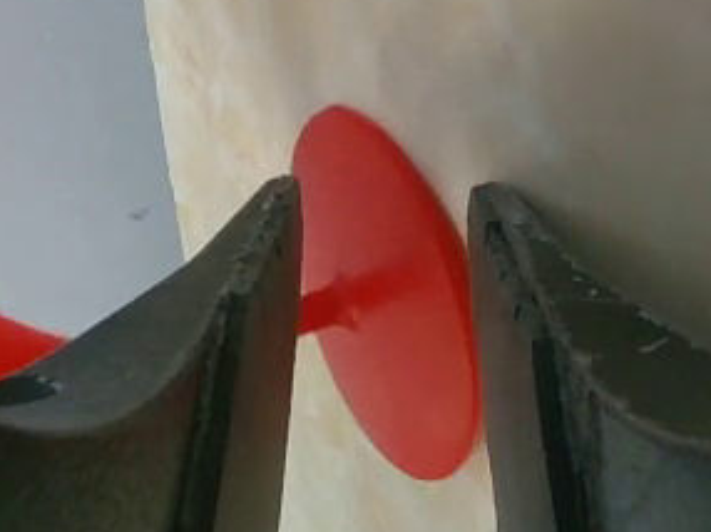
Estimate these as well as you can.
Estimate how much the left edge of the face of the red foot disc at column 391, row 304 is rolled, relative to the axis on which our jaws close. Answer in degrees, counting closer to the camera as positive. -59
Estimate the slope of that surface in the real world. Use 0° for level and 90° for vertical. 2 degrees
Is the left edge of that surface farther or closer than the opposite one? farther
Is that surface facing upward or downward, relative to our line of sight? down
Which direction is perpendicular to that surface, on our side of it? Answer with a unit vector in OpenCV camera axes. (-0.87, 0.34, -0.35)
